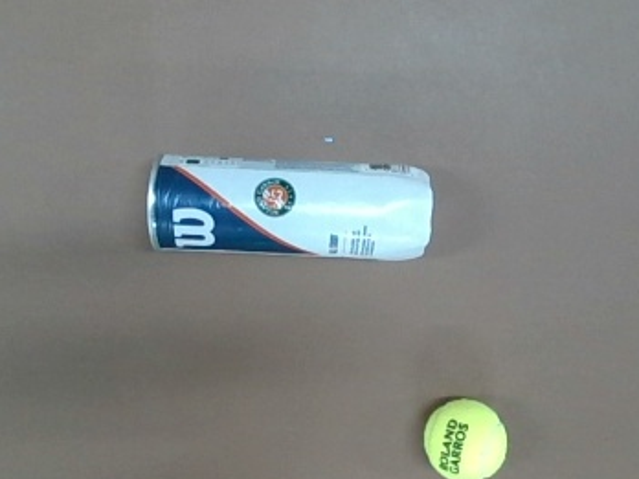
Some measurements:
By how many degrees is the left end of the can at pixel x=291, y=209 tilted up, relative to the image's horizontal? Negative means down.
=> 3
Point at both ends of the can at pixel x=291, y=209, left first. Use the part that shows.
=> x=147, y=201 and x=432, y=217
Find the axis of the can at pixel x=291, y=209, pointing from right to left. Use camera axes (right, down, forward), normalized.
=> [-1.00, -0.05, -0.03]
